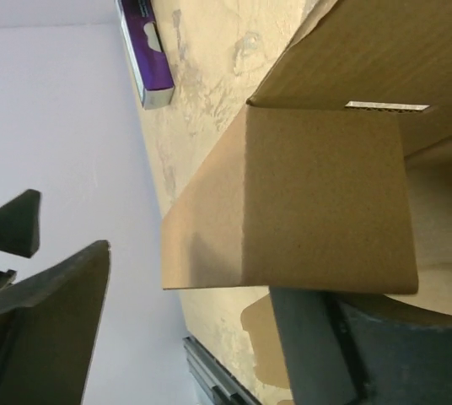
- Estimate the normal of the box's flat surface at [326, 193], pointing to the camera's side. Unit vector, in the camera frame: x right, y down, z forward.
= (0.07, -0.30, -0.95)
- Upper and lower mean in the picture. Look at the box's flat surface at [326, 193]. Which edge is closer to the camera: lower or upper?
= the lower edge
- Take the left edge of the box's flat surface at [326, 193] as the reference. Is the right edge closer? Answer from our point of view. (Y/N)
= N
